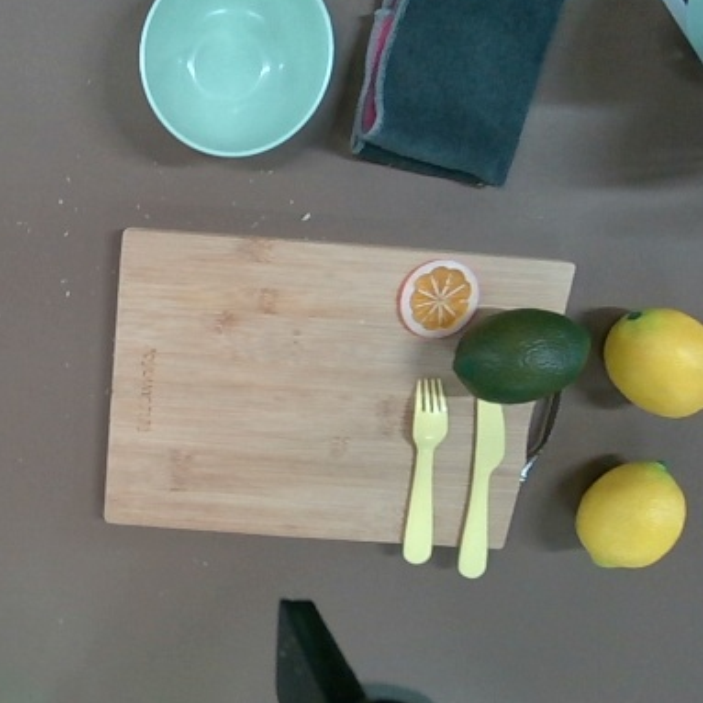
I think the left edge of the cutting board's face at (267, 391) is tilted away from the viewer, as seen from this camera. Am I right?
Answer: Nope
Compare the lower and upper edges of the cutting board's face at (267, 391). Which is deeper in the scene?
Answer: Lower
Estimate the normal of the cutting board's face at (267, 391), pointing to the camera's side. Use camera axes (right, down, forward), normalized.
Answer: (0.26, 0.28, -0.92)
